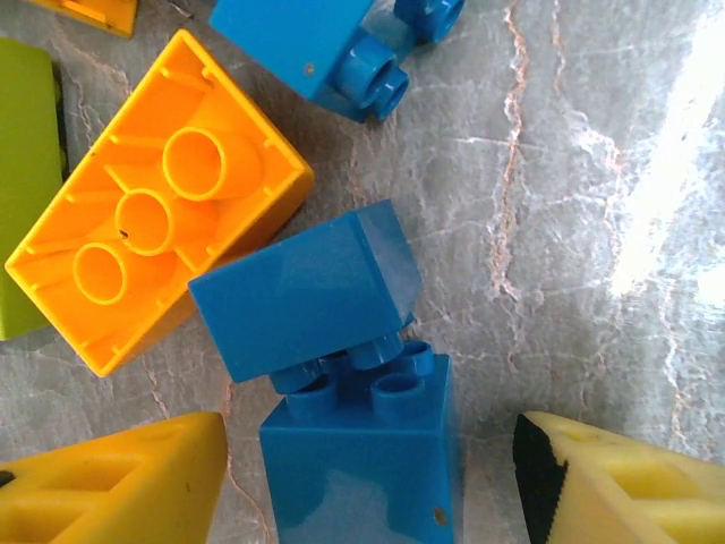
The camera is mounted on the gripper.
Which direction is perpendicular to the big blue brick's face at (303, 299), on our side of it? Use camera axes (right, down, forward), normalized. (-0.21, 0.22, -0.95)
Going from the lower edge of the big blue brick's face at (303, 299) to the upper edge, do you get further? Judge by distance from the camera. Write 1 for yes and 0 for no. 0
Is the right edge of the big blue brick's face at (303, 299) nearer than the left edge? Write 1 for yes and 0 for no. 1
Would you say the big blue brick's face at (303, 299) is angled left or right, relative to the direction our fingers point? left
